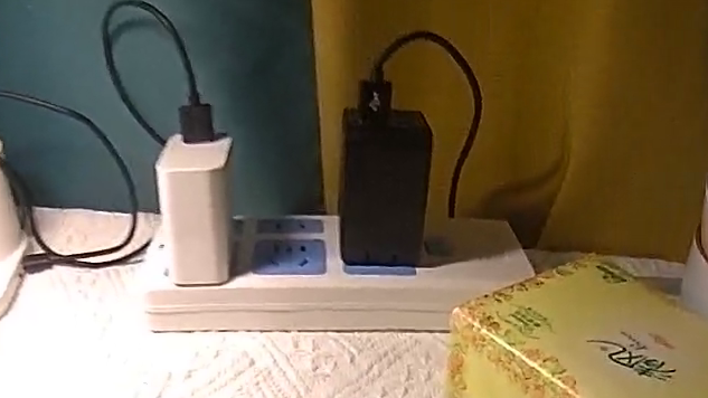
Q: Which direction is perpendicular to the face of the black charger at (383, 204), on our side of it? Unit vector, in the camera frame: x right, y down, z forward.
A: x=-0.07, y=0.40, z=-0.91
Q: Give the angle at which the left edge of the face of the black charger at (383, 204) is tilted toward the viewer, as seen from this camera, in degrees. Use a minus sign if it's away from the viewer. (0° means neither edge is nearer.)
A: -2
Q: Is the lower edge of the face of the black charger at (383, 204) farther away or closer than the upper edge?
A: Farther away.
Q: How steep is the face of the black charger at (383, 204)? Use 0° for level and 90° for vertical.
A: 88°.
